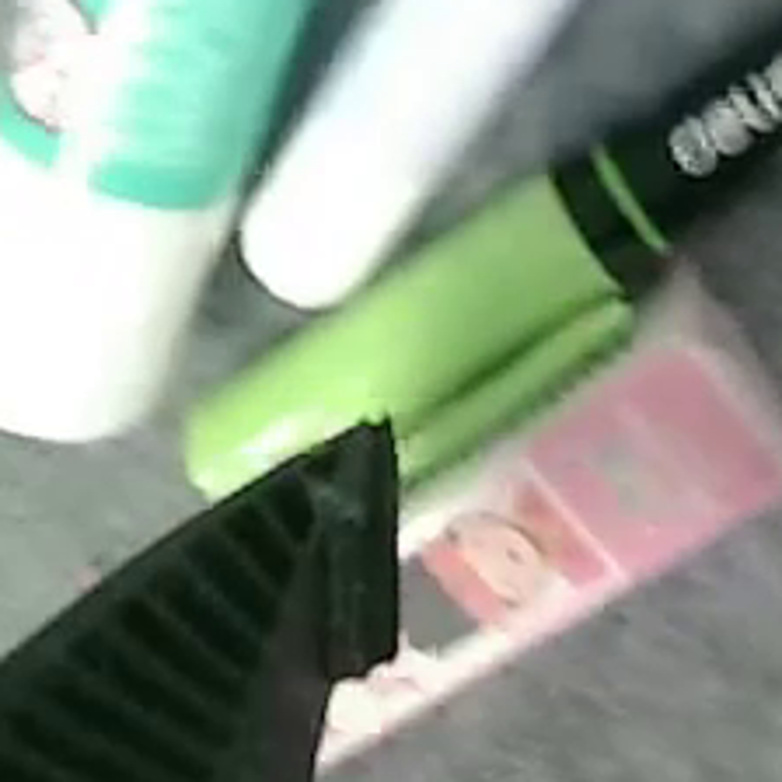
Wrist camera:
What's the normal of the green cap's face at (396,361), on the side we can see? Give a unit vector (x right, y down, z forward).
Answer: [-0.30, 0.24, -0.92]
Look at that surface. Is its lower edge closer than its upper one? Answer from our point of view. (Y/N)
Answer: N
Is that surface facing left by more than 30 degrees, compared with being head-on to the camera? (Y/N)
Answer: N
